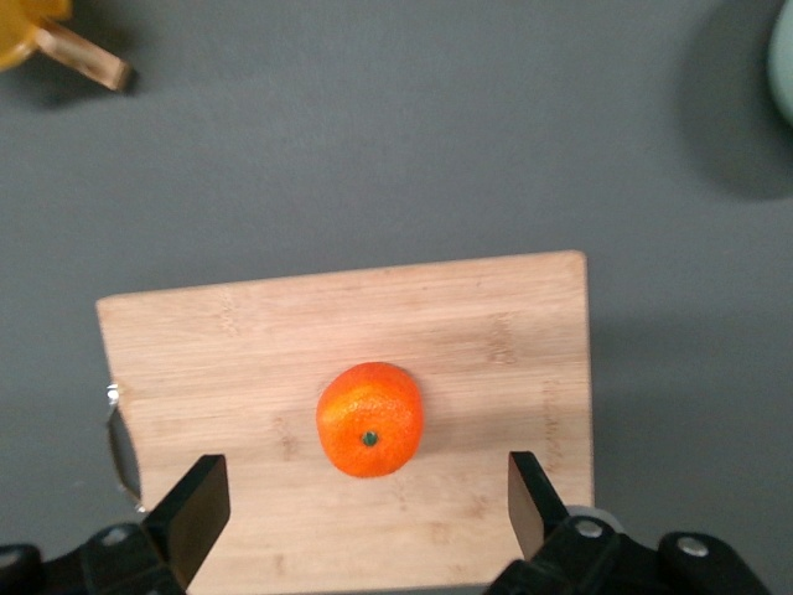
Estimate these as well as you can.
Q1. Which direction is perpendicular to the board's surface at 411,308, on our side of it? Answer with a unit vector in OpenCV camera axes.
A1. [-0.05, 0.17, -0.98]

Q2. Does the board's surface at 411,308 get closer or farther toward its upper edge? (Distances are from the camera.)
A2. Closer

